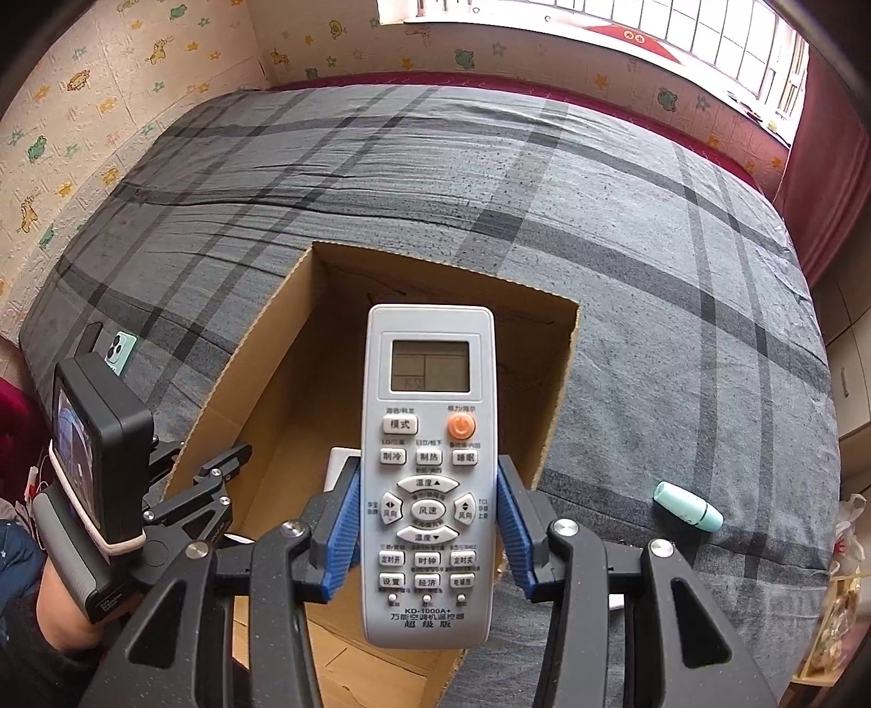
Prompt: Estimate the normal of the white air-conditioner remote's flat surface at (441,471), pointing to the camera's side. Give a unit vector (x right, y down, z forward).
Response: [0.04, -0.30, -0.95]

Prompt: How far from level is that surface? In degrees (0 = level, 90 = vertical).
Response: 12°

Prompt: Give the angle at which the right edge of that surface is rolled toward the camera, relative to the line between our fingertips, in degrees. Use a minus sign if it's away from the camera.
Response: -1

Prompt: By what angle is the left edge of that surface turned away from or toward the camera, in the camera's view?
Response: 3° toward

